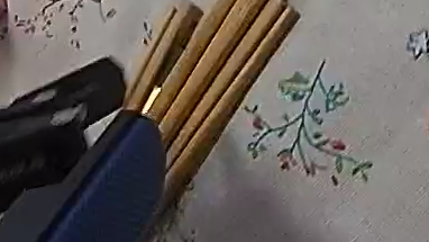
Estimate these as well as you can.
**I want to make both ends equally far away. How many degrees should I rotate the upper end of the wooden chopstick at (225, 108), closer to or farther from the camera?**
turn it 15° farther from the camera

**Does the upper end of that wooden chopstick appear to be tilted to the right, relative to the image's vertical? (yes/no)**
yes

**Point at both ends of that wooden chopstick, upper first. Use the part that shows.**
(294, 9) and (159, 207)

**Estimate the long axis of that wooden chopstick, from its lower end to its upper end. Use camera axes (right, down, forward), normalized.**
[0.55, -0.79, -0.27]

